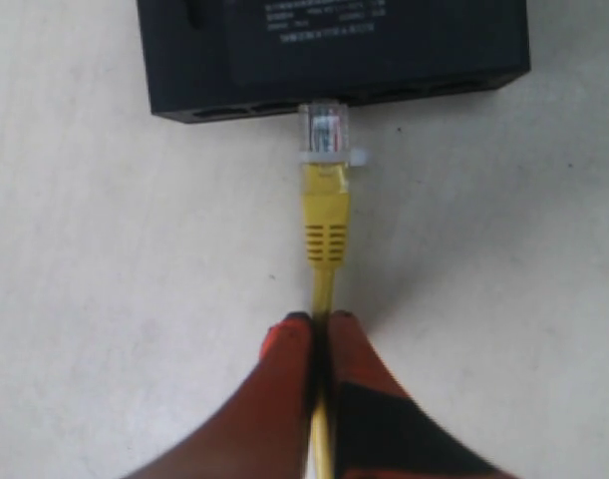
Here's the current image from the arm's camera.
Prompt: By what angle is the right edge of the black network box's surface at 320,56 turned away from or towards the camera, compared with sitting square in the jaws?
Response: Towards by 6°.

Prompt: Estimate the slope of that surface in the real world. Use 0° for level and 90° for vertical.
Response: 2°.

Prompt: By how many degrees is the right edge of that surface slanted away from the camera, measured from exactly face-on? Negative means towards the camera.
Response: -6

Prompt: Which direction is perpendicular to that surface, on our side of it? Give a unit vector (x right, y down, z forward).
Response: (-0.13, 0.18, -0.98)

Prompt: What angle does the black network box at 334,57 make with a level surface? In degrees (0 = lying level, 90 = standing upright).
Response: 0°.

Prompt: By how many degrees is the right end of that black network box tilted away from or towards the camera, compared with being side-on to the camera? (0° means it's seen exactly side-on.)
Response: Towards by 3°.

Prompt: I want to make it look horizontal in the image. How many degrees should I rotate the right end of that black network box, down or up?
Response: Turn it down by 3°.

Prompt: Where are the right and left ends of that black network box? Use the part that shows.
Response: 531,45 and 145,68

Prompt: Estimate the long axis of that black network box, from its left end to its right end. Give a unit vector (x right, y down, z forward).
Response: (0.99, -0.02, -0.13)

